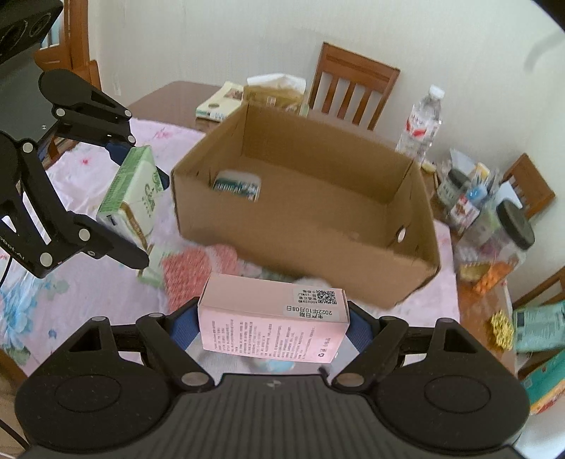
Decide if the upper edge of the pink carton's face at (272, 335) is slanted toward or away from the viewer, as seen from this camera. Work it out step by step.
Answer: Normal (right, down, forward): x=0.02, y=0.36, z=-0.93
Result: toward
